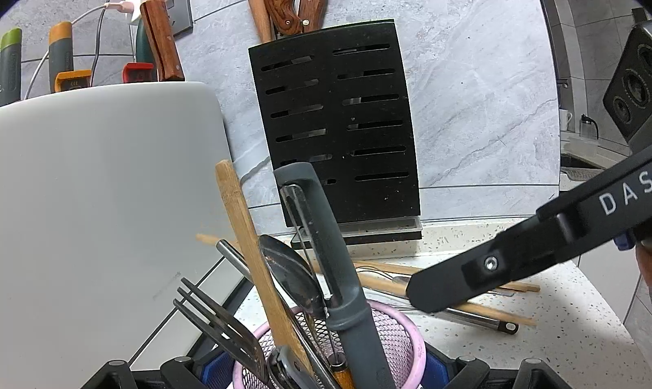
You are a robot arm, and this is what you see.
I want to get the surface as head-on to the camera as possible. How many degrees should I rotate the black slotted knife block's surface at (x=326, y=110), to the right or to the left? Turn it right by 10 deg
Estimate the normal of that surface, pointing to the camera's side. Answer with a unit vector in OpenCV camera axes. [-0.18, 0.27, -0.95]
